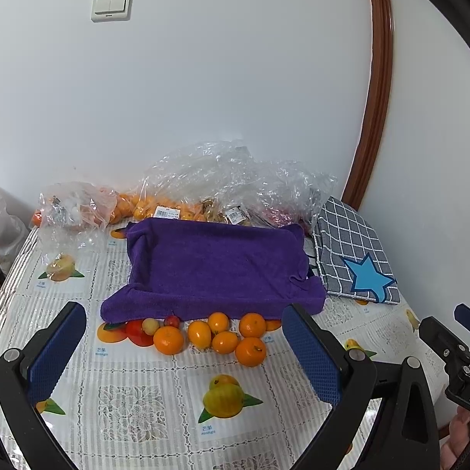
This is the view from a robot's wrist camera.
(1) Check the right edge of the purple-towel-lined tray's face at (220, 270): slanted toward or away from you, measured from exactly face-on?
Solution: away from me
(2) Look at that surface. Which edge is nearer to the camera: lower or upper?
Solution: the lower edge
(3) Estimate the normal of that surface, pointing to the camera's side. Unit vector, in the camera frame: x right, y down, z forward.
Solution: [0.21, -0.80, -0.56]
